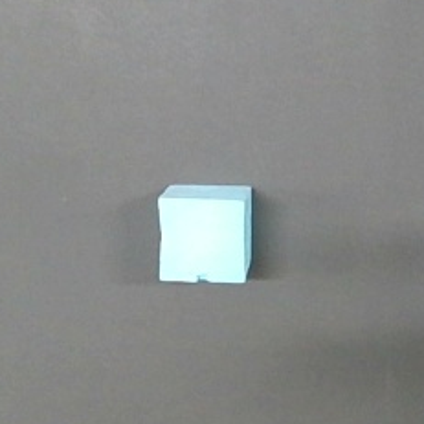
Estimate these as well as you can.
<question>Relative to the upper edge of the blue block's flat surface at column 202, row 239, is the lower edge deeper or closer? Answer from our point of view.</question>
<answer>Deeper.</answer>
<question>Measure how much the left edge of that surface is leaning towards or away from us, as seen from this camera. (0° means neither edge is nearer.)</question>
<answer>16 degrees away from us.</answer>
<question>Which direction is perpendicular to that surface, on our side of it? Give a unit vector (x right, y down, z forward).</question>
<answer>[-0.26, 0.24, -0.94]</answer>
